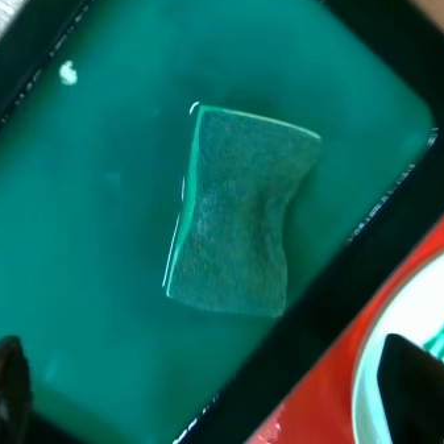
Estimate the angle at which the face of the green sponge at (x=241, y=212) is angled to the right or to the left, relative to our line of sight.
Right by 9°.

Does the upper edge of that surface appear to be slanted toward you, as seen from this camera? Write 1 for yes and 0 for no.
1

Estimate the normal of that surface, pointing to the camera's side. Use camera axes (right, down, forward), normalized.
(0.11, 0.20, -0.97)

